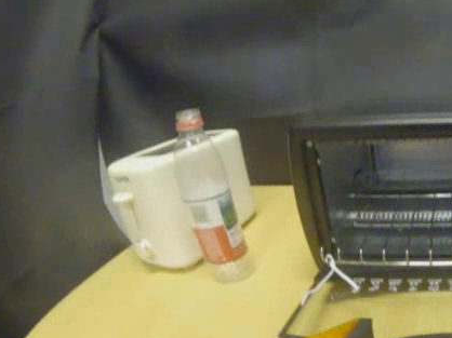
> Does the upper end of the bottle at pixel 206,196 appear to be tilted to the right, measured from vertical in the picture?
Nope
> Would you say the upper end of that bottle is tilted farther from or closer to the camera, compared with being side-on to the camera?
Closer to the camera
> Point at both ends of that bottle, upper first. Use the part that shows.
188,109 and 236,280
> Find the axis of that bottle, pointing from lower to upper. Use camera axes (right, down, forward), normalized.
(-0.21, -0.96, -0.18)
